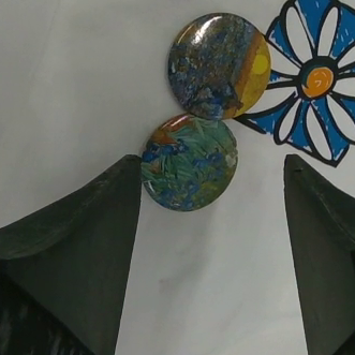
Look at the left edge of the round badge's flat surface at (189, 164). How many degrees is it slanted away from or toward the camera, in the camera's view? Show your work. Normal (right, down, forward): (0.34, 0.35, -0.87)
Result: 23° toward the camera
